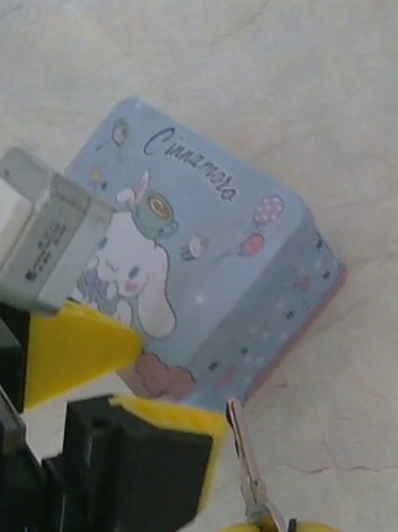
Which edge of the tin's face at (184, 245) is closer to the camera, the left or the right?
The right edge
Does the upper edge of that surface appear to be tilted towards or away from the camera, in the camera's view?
Away from the camera
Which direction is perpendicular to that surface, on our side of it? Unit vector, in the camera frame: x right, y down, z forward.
(-0.53, -0.41, -0.74)
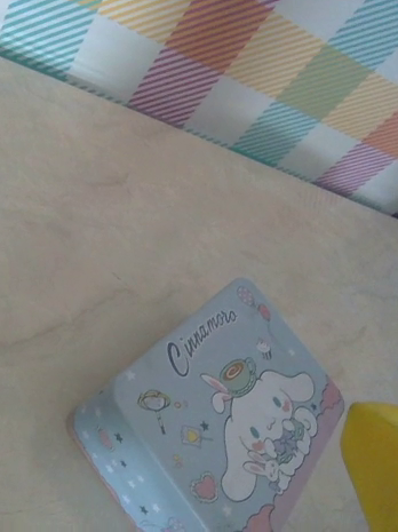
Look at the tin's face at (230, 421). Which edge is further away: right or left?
The right edge
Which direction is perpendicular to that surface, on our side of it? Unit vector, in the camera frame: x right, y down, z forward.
(0.59, -0.49, -0.64)
